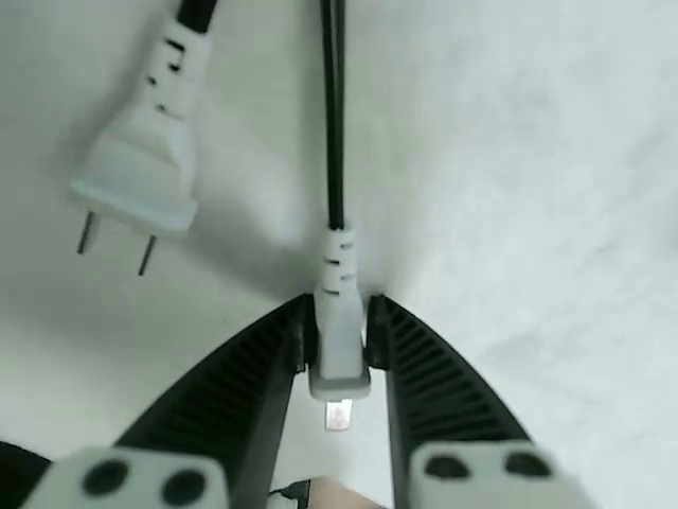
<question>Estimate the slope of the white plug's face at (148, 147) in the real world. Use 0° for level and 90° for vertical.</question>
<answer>3°</answer>
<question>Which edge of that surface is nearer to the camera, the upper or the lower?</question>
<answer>Upper</answer>
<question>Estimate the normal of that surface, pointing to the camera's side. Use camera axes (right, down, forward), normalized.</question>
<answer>(0.00, 0.57, -0.82)</answer>
